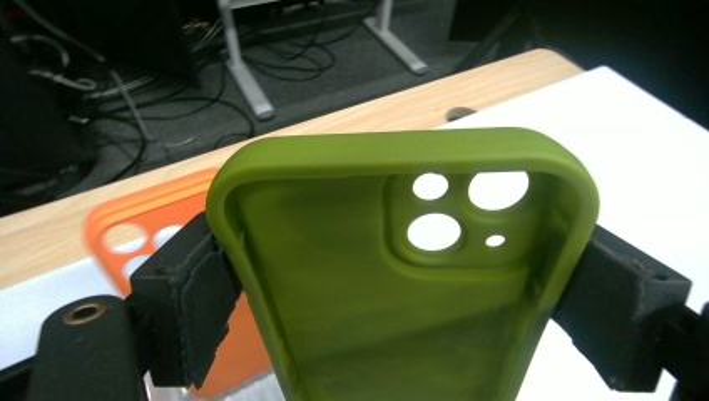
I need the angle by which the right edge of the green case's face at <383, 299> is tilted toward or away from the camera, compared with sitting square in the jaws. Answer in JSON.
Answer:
{"direction": "toward", "degrees": 2}
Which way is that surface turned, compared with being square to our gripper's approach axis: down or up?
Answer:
Down.
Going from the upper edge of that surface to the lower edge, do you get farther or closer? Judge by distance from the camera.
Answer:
Farther.
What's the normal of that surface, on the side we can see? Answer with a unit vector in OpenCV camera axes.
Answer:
(-0.03, 0.51, -0.86)
